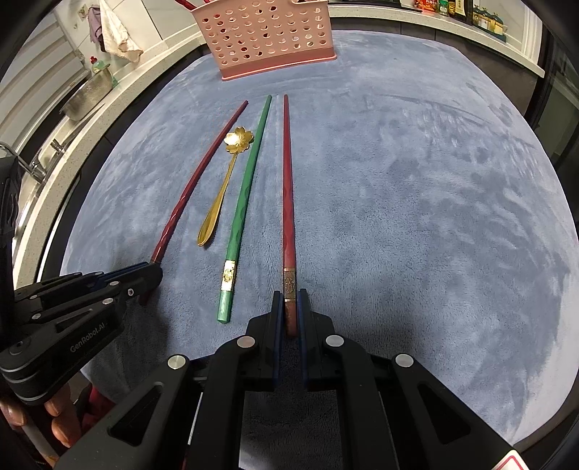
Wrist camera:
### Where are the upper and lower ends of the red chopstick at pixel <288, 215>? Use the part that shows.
<286, 94> and <290, 337>

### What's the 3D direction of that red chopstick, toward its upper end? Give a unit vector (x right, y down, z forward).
(-0.02, -0.89, 0.46)

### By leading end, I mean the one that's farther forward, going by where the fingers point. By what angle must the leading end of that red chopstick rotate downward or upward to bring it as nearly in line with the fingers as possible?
turn it 50 degrees down

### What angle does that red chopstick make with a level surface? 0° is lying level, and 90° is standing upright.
1 degree

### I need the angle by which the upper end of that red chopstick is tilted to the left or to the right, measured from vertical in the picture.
1 degree left

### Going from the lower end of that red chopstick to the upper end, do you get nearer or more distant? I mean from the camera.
more distant

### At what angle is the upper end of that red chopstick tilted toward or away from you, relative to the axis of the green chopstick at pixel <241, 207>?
2 degrees away

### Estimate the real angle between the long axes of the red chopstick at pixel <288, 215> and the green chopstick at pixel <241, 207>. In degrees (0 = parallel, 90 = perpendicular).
5 degrees

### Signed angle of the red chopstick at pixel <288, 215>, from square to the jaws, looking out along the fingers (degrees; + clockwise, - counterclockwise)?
-2

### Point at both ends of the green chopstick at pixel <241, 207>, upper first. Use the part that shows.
<270, 95> and <222, 323>

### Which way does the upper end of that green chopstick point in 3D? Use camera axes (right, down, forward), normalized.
(0.07, -0.90, 0.44)

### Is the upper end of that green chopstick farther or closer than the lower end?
farther

